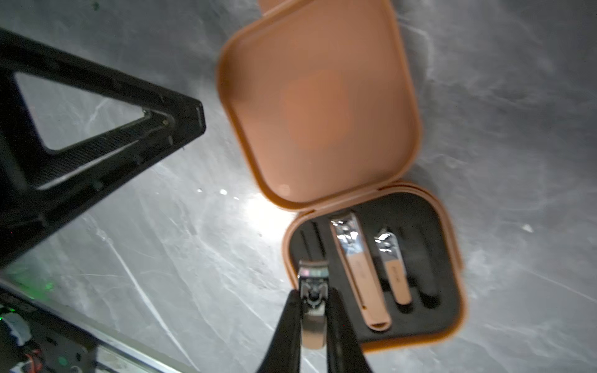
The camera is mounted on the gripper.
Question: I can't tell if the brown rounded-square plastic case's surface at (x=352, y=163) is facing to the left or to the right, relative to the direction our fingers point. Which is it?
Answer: Left.

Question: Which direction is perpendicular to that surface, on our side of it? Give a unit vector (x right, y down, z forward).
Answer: x=-0.18, y=0.21, z=-0.96

